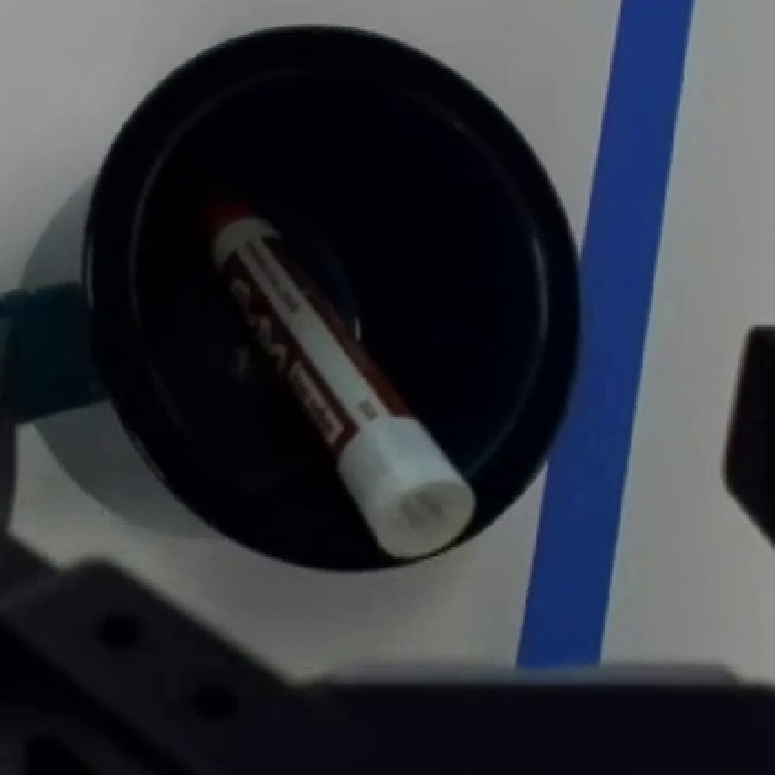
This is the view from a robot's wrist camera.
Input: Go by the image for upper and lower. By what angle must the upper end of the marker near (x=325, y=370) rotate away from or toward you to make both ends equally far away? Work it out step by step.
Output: Ends: upper (x=212, y=203); lower (x=444, y=547)
Axis, lower to upper (right, down, forward): x=-0.43, y=-0.61, z=0.66
Result: turn it toward me by 45°
